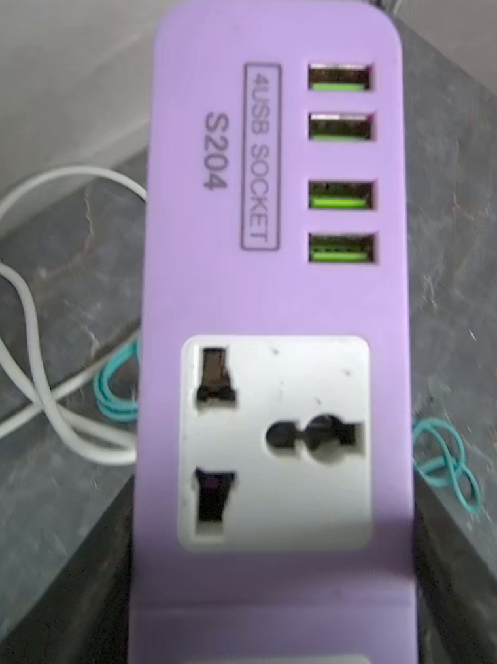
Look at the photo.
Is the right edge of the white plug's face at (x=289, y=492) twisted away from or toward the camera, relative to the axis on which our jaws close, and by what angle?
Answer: 4 degrees away from the camera
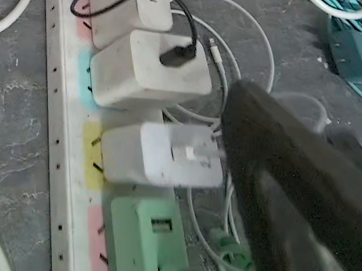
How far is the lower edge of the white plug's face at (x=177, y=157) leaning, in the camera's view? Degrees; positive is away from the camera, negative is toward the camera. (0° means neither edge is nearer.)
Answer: -1
